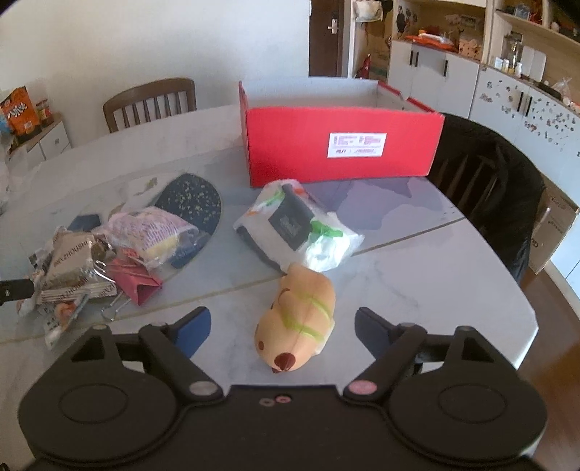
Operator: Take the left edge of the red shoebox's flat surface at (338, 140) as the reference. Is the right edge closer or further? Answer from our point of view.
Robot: Further.
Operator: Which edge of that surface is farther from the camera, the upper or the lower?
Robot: The lower edge.
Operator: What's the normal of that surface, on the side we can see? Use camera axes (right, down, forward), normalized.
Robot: (0.18, 0.71, -0.68)
